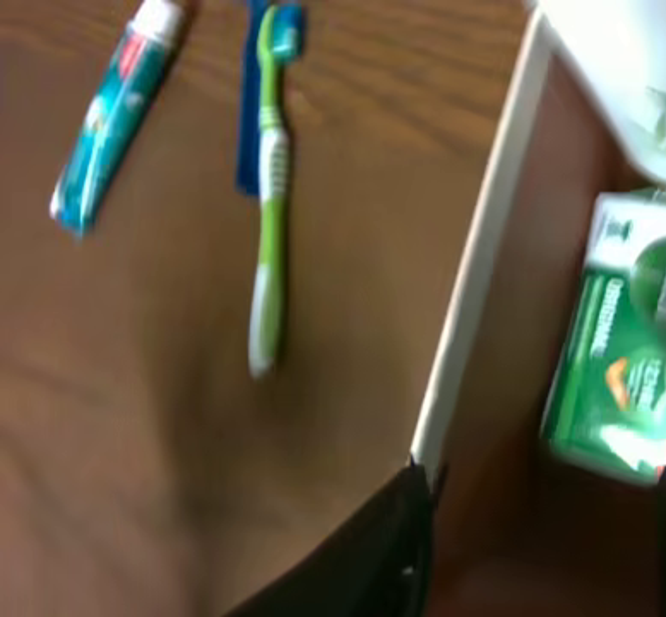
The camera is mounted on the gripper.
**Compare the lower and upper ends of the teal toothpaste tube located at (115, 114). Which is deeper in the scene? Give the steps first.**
Ends: upper (168, 0); lower (63, 229)
Axis, lower to upper (right, down, forward): (0.45, -0.82, -0.37)
Result: the lower end

